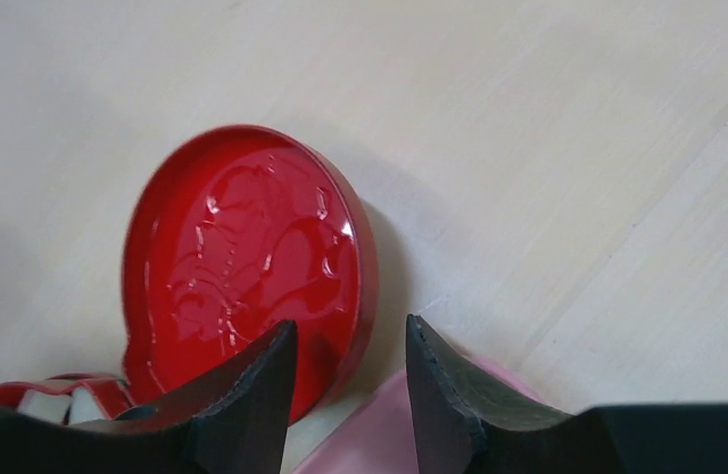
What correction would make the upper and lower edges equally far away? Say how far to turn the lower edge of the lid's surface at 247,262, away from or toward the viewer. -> turn it 4° away from the viewer
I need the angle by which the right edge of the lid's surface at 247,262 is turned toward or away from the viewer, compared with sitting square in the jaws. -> 21° toward the viewer
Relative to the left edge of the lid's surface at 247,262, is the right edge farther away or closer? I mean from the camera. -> closer
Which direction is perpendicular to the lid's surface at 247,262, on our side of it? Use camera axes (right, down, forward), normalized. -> (-0.36, -0.10, -0.93)
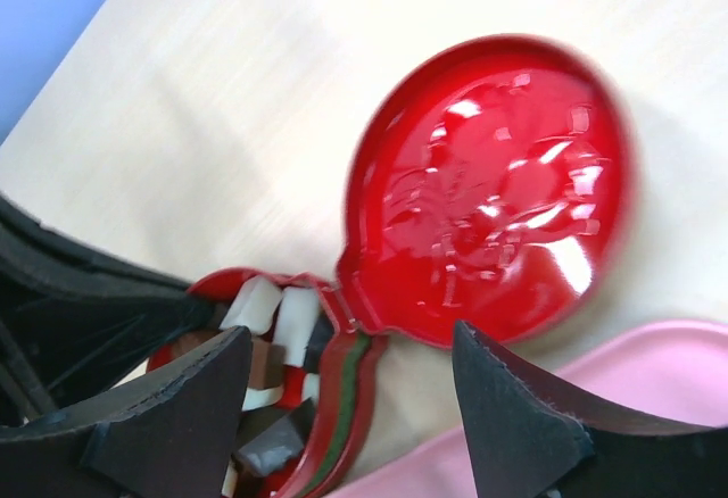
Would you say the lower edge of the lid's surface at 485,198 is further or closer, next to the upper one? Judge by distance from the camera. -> closer
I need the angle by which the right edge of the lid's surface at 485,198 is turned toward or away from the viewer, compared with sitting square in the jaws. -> 36° toward the viewer
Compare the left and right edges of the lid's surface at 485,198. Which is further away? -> the left edge
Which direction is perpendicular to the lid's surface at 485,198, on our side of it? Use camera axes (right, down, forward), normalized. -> (-0.59, -0.12, -0.80)
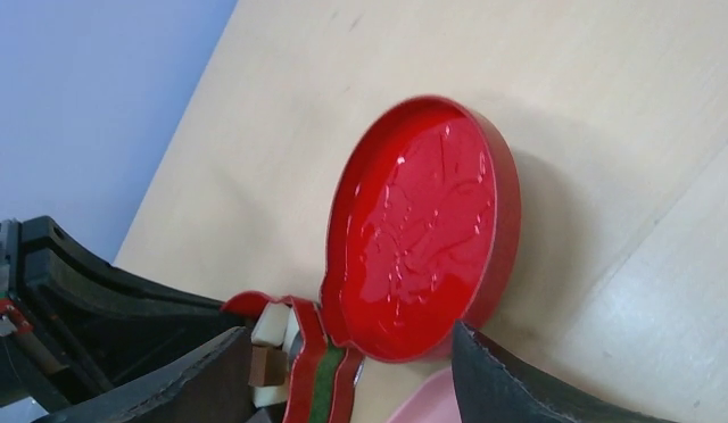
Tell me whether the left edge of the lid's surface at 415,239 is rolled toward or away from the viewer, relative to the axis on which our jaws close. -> away from the viewer
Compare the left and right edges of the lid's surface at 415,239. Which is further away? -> the left edge
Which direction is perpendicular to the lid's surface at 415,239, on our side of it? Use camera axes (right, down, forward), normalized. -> (-0.77, -0.22, -0.59)
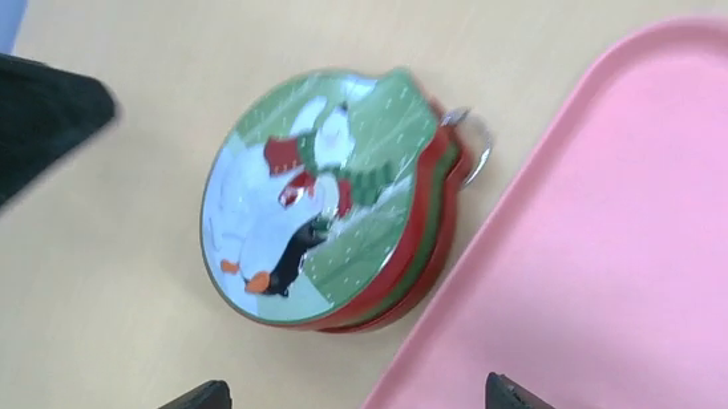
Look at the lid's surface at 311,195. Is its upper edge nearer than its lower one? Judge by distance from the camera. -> no
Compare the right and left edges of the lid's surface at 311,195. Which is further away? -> the left edge
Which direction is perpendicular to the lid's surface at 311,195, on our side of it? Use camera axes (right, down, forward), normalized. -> (-0.43, -0.34, -0.84)
